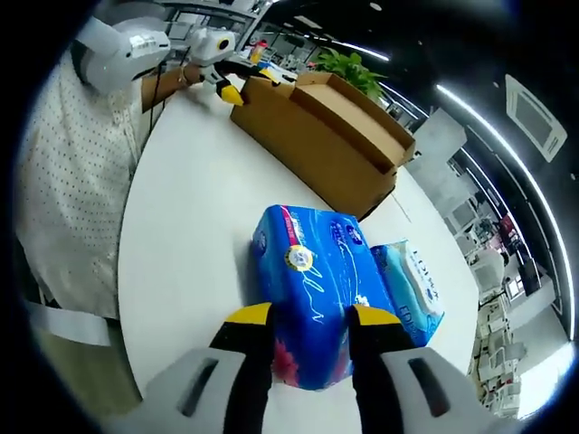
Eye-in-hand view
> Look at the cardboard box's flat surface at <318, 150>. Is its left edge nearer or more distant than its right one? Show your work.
Normal (right, down, forward): [-0.51, 0.41, -0.76]
Result: More distant
